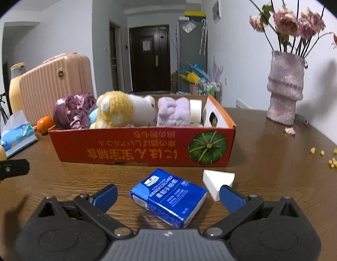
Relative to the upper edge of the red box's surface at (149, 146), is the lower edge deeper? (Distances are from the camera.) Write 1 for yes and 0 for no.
1
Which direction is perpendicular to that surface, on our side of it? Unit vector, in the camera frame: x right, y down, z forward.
(-0.06, 0.46, -0.88)
